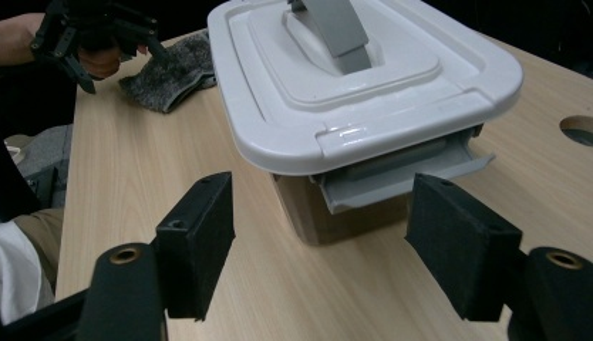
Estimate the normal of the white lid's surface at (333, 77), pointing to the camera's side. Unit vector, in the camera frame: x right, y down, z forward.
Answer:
(-0.11, -0.66, -0.74)
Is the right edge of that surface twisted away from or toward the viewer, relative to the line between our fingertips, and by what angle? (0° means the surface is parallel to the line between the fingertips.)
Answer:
Toward by 7°
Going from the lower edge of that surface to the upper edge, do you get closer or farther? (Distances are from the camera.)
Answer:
Farther
